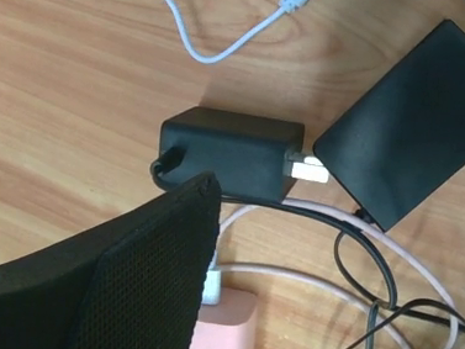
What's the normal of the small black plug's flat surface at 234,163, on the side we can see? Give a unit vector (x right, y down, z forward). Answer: x=-0.32, y=0.25, z=-0.92
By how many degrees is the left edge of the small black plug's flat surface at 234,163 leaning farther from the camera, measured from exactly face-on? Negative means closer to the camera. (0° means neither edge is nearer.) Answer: 19
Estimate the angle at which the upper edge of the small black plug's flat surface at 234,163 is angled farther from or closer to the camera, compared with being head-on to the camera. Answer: 14° closer to the camera
